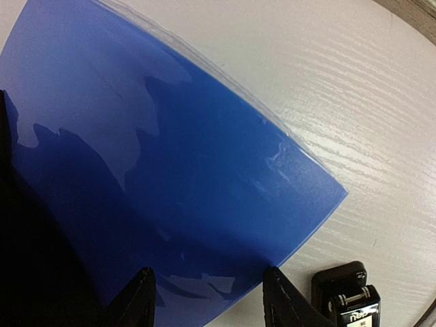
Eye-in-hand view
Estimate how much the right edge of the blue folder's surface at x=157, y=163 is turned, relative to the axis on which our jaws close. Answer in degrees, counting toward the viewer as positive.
6

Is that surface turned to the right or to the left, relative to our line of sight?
left

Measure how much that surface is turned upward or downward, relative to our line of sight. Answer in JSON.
{"direction": "down", "degrees": 10}

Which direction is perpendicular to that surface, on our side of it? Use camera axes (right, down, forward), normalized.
[-0.08, 0.16, -0.98]

